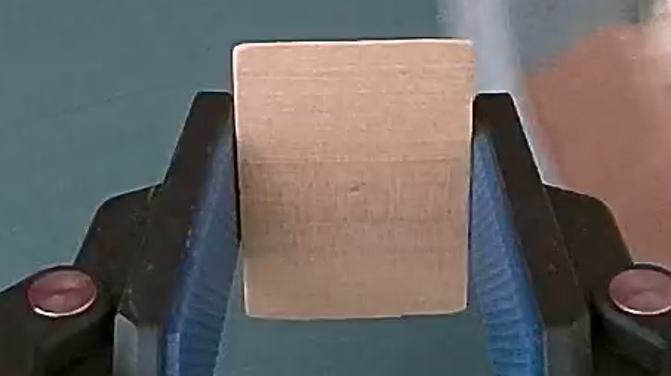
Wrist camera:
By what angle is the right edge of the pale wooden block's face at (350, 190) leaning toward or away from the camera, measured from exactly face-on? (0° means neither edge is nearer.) 2° toward the camera
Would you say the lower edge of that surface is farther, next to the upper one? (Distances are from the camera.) yes
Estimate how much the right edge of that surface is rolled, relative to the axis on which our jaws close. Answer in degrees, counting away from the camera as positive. -2
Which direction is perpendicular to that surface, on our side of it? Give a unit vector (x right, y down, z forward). x=-0.05, y=0.39, z=-0.92
